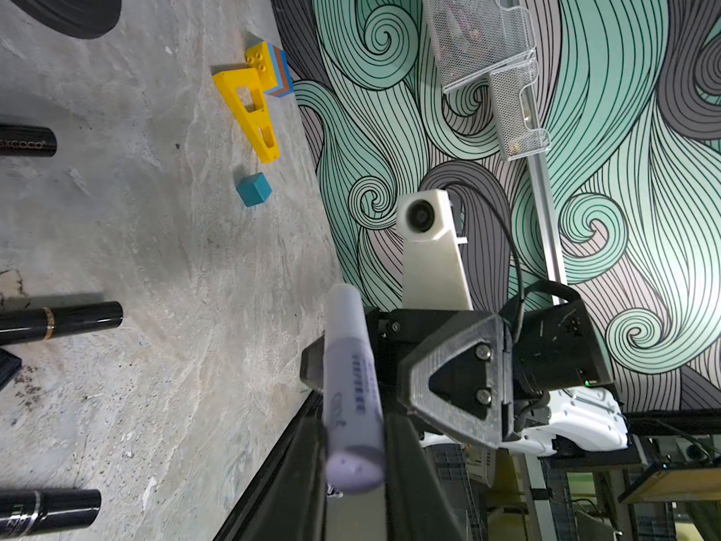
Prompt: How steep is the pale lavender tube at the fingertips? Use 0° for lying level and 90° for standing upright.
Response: 20 degrees

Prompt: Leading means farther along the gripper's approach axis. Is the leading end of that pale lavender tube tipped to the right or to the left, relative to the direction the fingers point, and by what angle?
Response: Left by 4 degrees

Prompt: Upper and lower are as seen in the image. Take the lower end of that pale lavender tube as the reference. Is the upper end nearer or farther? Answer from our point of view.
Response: Farther

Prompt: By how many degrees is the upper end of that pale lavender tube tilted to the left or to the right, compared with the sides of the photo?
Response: Left by 5 degrees

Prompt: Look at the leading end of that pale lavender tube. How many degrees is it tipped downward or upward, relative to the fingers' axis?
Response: Down by 11 degrees

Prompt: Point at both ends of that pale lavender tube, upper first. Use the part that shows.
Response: 341,284 and 358,492

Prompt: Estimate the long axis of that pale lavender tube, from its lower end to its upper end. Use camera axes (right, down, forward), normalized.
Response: (-0.08, -0.34, 0.94)

